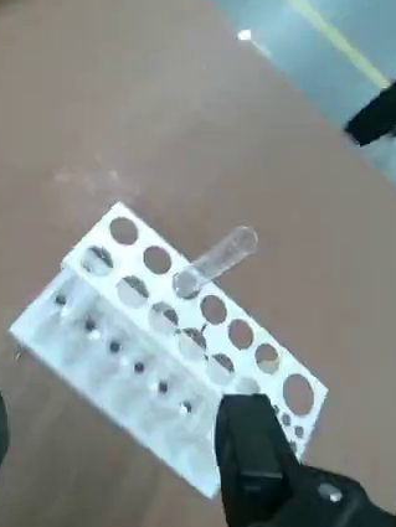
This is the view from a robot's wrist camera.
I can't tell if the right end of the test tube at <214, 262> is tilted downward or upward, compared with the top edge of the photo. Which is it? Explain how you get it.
Ends: right <255, 232>; left <174, 292>
Result: up
